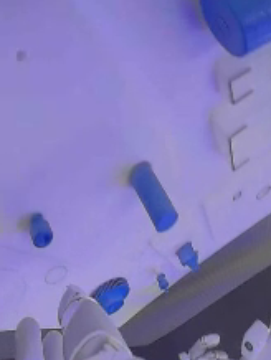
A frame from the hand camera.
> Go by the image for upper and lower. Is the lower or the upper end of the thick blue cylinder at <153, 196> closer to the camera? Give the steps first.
Ends: upper <136, 166>; lower <169, 227>
Axis, lower to upper (right, down, forward): [-0.41, -0.62, 0.67]
Result: lower
